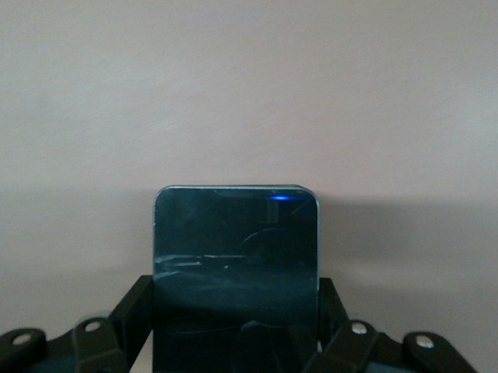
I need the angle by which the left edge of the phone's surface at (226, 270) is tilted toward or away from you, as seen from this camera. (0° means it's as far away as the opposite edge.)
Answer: Away by 9°.
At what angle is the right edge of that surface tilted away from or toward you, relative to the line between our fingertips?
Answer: Toward by 4°.
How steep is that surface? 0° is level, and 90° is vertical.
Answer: 6°.
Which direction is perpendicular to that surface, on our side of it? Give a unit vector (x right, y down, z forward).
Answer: [-0.09, -0.06, -0.99]
